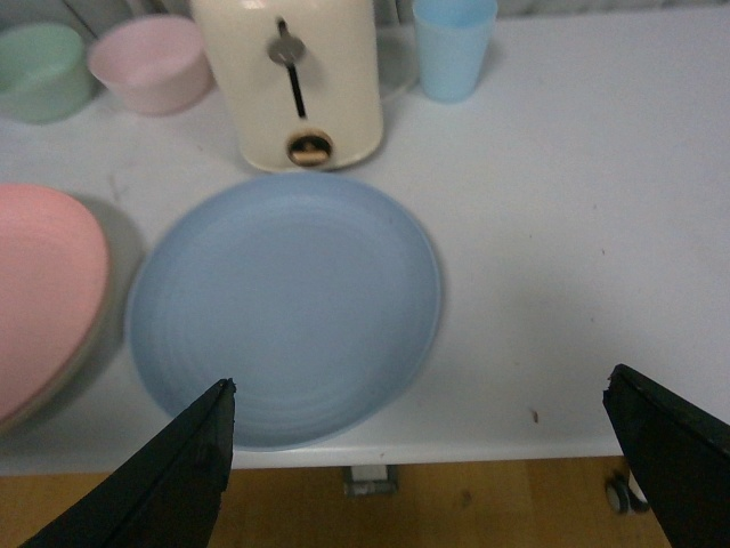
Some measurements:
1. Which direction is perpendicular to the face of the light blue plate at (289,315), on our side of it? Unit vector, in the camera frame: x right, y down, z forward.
(-0.06, -0.52, -0.85)
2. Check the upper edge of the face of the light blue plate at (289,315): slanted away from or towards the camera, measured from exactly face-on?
Away
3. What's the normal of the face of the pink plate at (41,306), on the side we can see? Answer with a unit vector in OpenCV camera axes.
(-0.08, -0.53, -0.85)
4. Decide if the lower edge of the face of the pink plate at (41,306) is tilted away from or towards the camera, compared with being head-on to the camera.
Towards
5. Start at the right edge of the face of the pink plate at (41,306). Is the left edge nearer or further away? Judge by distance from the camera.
Further away
